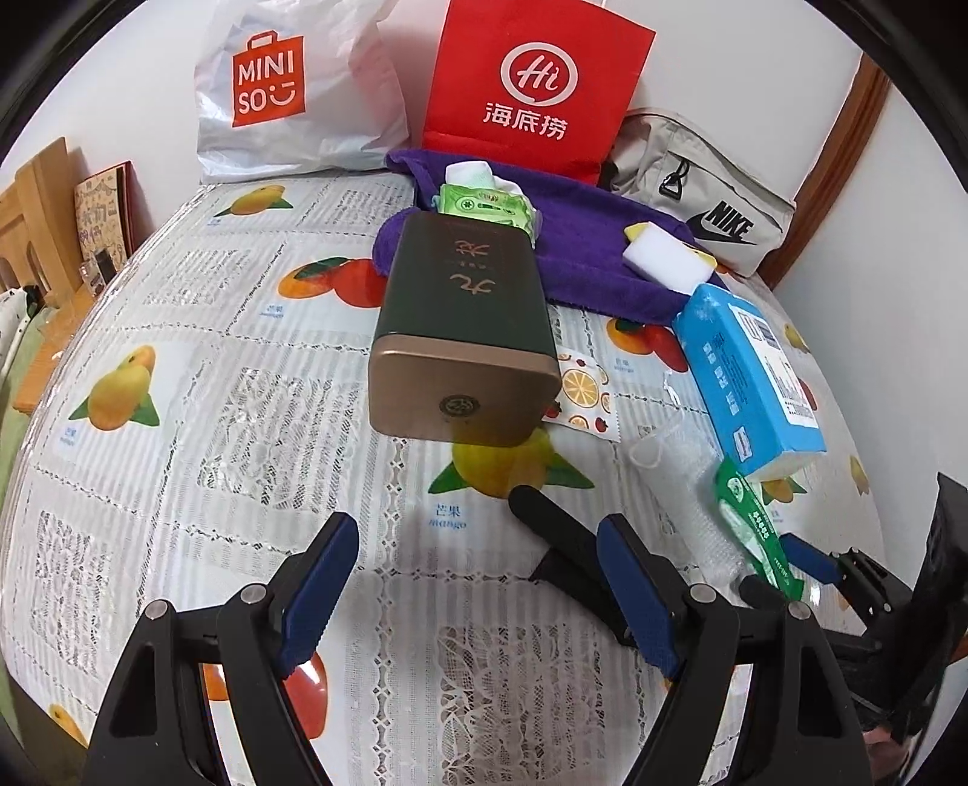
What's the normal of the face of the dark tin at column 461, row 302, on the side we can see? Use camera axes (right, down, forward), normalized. (0.22, -0.57, -0.79)
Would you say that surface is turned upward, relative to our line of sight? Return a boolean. True
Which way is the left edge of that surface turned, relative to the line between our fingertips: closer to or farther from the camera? Closer.
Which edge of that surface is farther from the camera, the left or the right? Right.
